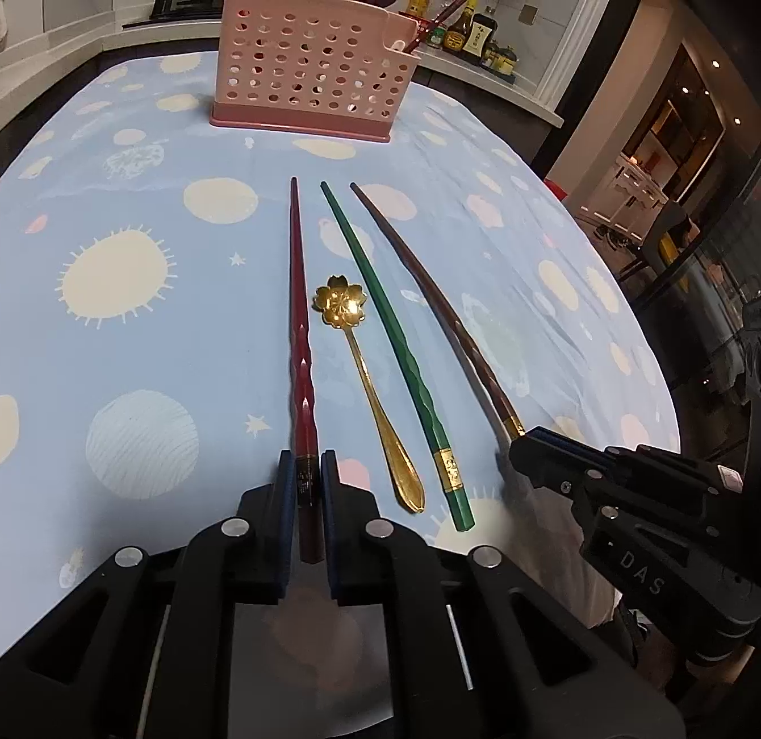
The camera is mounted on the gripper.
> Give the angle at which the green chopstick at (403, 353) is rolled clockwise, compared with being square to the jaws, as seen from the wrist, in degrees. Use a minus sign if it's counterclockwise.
-19
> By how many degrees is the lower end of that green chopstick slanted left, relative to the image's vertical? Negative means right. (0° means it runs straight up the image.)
-23
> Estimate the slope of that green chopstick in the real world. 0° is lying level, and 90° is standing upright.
1 degree
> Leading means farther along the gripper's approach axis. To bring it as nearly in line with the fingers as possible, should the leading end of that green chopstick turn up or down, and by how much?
turn it down by 49 degrees
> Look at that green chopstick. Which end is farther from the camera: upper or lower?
the upper end
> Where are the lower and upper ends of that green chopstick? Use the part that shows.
(467, 530) and (321, 182)
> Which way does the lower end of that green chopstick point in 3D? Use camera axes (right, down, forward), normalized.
x=0.33, y=0.87, z=-0.36
